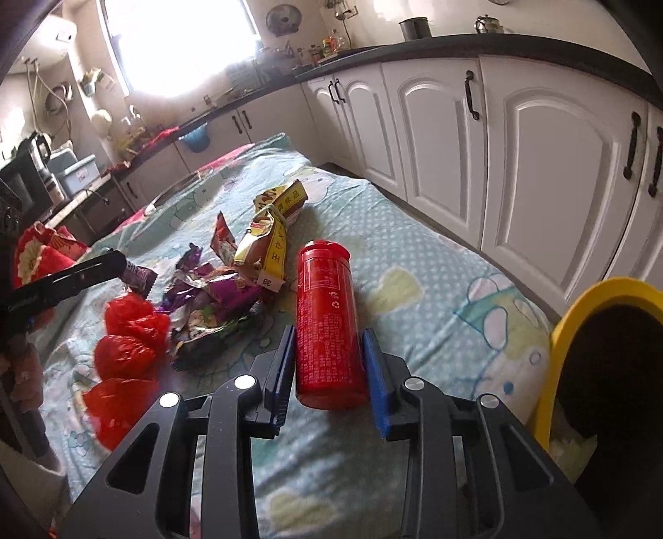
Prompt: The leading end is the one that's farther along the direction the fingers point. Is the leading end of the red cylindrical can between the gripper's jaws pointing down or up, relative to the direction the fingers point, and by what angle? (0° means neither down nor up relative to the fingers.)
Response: Up by 31°.

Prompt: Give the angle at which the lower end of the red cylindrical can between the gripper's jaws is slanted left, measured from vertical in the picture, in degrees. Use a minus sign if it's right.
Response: -4

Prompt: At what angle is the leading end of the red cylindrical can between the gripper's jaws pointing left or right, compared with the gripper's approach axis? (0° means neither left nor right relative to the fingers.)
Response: Left by 4°.

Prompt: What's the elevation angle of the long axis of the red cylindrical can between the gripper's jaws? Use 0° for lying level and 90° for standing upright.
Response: 1°.

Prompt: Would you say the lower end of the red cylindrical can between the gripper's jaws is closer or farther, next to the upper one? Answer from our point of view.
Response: Closer.

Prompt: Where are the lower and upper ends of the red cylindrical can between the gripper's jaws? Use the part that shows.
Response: (x=333, y=409) and (x=321, y=239)

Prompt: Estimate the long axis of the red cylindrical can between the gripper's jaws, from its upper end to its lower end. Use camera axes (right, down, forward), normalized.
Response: x=0.07, y=0.70, z=-0.71

